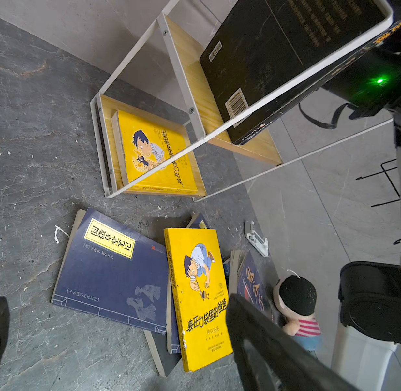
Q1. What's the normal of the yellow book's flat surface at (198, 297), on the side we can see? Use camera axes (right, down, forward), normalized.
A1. (0.78, -0.30, -0.54)

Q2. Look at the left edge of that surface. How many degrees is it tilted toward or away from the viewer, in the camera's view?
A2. toward the viewer by 51°

